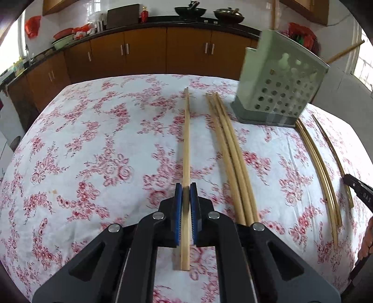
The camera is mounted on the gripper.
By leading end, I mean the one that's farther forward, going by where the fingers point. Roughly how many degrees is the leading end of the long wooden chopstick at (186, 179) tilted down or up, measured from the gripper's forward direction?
Up by 37°

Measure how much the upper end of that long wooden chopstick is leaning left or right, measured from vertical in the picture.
Right by 1°

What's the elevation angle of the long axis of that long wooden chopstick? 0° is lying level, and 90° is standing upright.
0°

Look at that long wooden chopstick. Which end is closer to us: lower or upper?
The lower end

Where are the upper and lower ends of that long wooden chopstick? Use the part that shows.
(187, 87) and (185, 270)

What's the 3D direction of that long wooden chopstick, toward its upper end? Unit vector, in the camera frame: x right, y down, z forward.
x=0.01, y=-0.79, z=0.61

